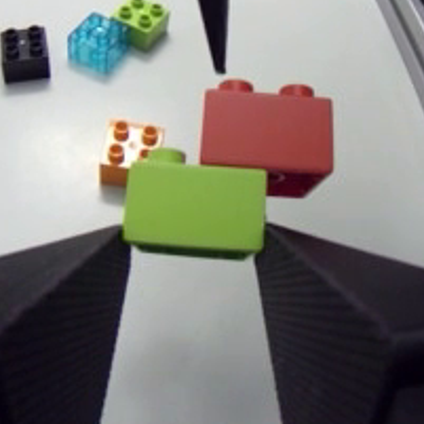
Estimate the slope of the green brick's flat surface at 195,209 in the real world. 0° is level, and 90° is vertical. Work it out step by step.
Normal (right, down, forward): (0.05, -0.14, -0.99)
Up: (0.19, -0.49, -0.85)
Result: 23°

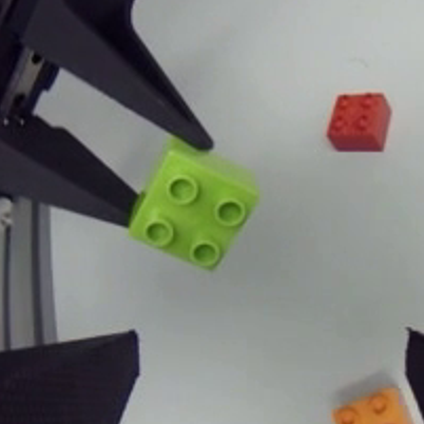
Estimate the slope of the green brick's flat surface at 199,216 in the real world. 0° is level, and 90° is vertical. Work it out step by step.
Normal (right, down, forward): (0.01, 0.43, -0.90)
Up: (-0.57, -0.44, -0.69)
Result: 65°

